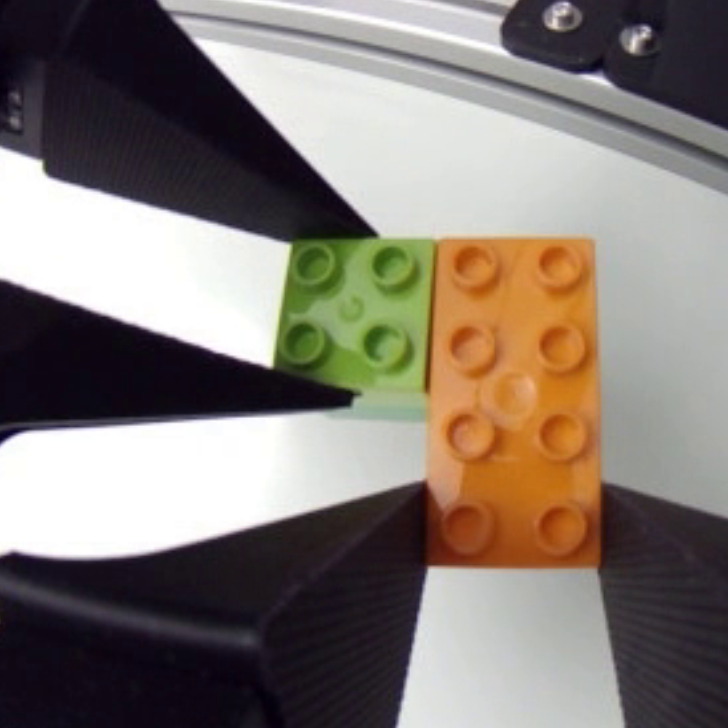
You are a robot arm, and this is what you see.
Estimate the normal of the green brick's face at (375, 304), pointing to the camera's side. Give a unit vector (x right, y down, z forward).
(-0.27, -0.24, -0.93)
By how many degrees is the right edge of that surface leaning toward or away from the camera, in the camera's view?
15 degrees toward
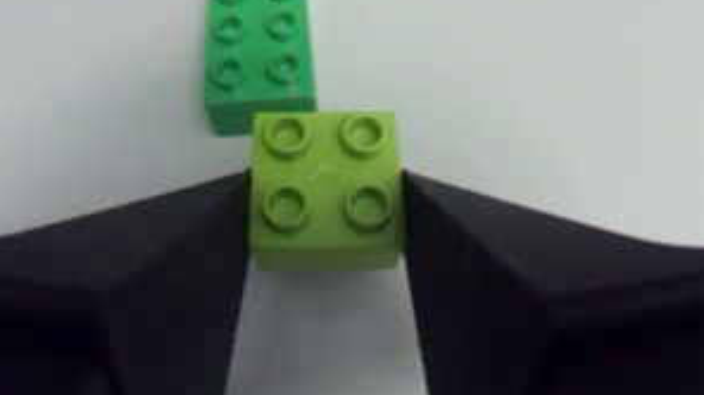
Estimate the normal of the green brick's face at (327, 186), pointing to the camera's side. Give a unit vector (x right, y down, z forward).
(0.04, -0.30, -0.95)
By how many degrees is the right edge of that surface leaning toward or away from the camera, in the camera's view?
0 degrees
